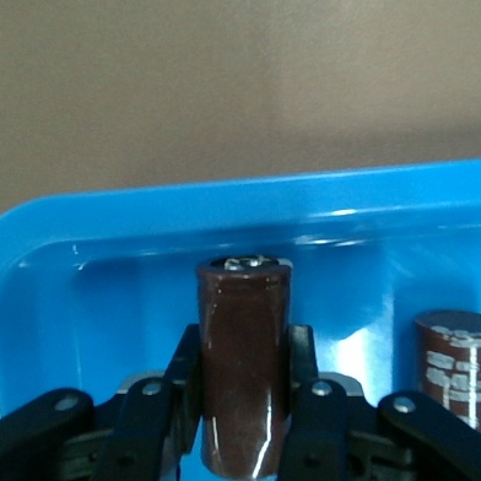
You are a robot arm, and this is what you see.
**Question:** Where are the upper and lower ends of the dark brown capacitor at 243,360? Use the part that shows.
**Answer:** 238,256 and 248,479

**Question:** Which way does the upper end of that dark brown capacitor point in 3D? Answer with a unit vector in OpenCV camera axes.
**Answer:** (-0.05, -0.99, -0.12)

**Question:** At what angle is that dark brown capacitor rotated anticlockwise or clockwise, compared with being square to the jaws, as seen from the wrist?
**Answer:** Anticlockwise by 1°

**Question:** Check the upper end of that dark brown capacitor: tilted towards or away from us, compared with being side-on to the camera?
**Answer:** Towards us

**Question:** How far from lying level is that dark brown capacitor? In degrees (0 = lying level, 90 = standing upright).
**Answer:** 0°

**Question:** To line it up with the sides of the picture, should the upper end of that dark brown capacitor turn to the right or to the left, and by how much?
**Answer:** Turn it to the right by 3°

